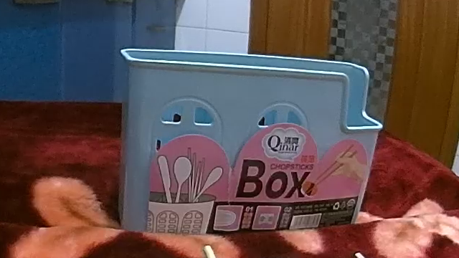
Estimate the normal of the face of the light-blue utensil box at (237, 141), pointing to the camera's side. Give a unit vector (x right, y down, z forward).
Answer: (0.28, 0.27, -0.92)
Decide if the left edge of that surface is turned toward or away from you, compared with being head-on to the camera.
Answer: Toward
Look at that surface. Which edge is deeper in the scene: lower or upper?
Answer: Lower
